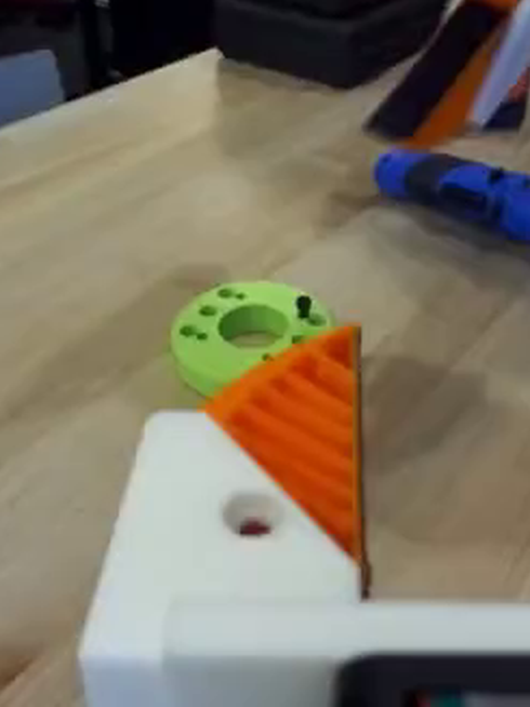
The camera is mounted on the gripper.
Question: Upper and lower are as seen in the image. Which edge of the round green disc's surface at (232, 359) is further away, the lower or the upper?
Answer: Upper

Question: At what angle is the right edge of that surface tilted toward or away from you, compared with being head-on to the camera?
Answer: Toward by 7°

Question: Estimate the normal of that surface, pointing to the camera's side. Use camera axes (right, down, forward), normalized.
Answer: (-0.05, -0.76, -0.65)

